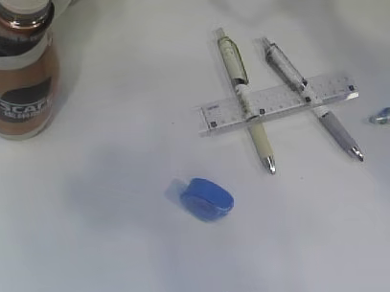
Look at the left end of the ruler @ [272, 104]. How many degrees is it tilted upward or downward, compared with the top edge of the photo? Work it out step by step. Ends: left [198, 125]; right [356, 80]
Result: 16° down.
